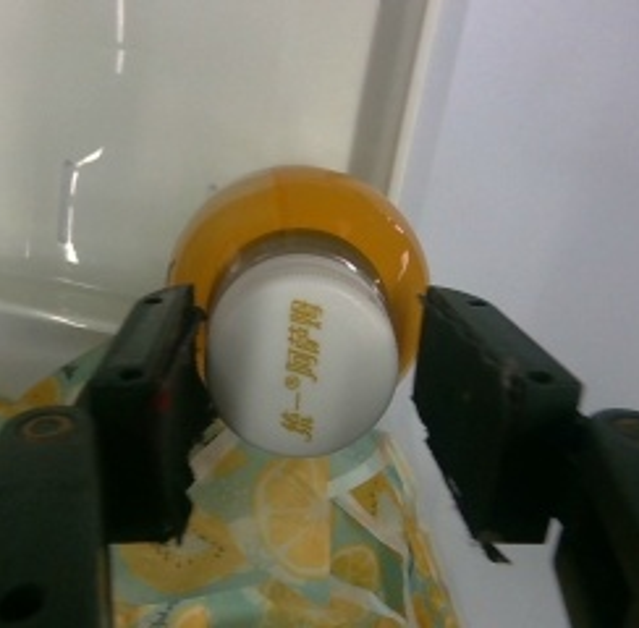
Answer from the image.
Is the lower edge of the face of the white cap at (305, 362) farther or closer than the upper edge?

farther

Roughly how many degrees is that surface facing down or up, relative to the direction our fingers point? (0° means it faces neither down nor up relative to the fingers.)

0°

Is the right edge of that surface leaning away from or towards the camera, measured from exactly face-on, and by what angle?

0°

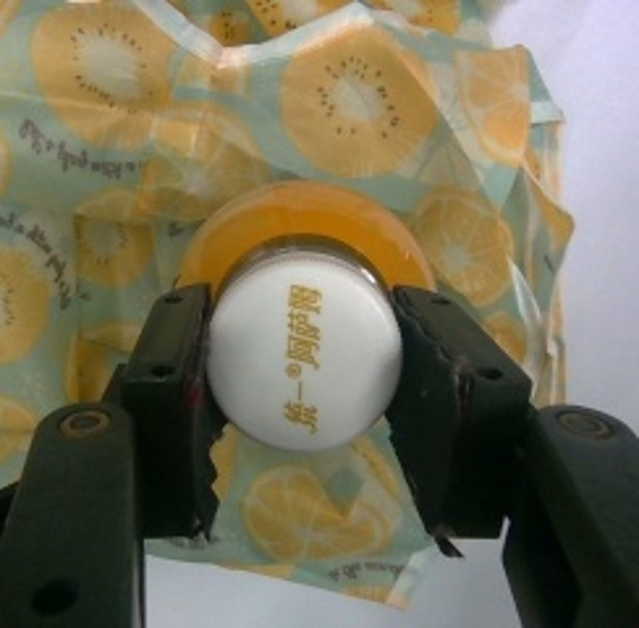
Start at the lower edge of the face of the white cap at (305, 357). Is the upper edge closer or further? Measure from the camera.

closer

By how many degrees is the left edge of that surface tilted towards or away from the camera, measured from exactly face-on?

towards by 1°

